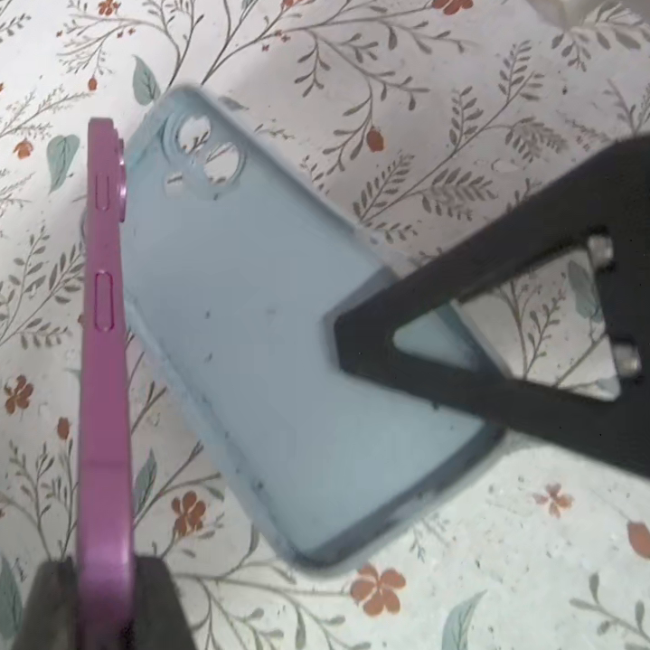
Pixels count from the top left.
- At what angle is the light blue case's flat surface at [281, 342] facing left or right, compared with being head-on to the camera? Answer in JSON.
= {"direction": "none", "degrees": 0}
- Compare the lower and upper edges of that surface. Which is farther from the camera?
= The upper edge
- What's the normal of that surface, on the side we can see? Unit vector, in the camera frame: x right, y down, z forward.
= [0.06, -0.18, -0.98]
